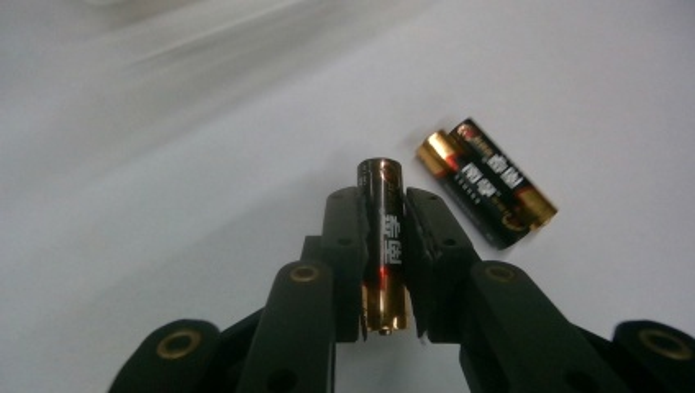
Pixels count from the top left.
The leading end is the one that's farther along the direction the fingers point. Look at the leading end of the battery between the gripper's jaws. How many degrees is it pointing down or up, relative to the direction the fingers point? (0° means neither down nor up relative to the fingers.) up by 54°
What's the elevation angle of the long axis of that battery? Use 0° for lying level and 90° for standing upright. 4°
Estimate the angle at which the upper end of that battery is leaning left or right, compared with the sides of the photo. 0°
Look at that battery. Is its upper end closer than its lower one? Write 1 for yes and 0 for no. 0
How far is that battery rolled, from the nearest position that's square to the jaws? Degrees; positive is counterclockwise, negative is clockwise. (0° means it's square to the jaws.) -2
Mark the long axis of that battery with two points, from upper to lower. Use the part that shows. x=383, y=159 and x=384, y=334
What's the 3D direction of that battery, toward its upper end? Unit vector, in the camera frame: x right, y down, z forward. x=0.03, y=-0.95, z=0.31
